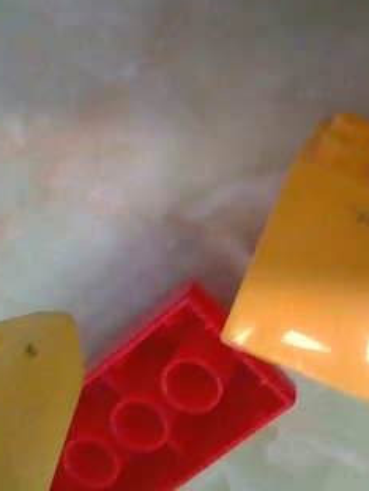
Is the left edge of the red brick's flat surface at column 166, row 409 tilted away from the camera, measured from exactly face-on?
yes

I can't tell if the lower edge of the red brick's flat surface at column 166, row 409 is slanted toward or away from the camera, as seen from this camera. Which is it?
away from the camera

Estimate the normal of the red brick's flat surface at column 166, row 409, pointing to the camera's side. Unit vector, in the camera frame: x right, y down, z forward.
(-0.37, 0.35, -0.86)

